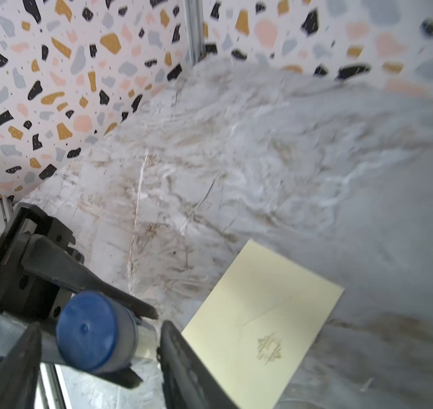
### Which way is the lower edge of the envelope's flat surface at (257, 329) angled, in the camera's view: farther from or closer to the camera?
Closer.

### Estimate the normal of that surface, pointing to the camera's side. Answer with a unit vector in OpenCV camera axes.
x=-0.03, y=-0.58, z=-0.82

